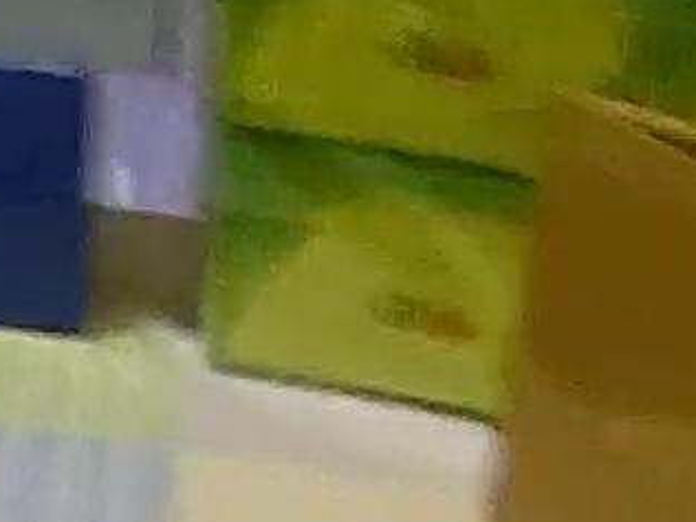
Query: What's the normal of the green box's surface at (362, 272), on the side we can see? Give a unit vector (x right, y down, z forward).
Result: [0.10, 0.21, -0.97]
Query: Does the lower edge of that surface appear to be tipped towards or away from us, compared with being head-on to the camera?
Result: away
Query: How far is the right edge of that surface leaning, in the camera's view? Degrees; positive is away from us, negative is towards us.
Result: 6
